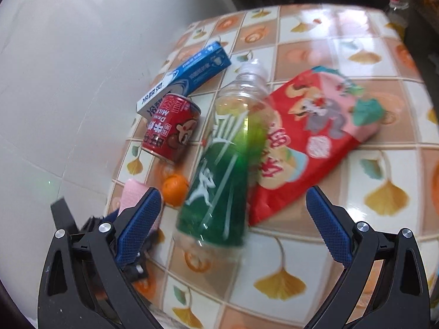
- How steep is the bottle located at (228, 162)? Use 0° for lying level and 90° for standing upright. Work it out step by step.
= Ends: lower (202, 265); upper (254, 59)
Axis, upper to lower (right, down, forward): (-0.25, 0.93, -0.29)
Up: (-0.50, -0.31, -0.80)
Result: 4°.
